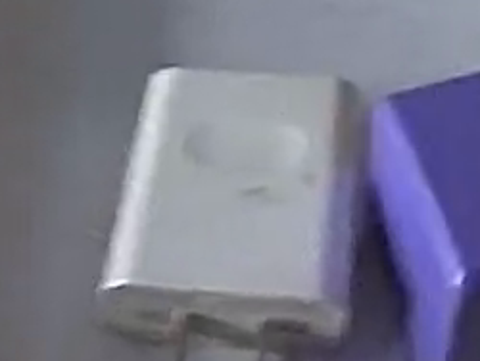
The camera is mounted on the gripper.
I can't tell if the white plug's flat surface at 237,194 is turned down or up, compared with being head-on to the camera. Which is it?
up
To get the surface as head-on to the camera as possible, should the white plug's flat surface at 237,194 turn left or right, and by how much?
turn it right by 1°
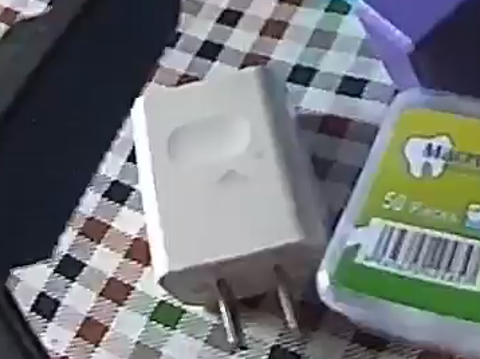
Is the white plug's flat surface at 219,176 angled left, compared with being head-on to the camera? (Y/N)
Y
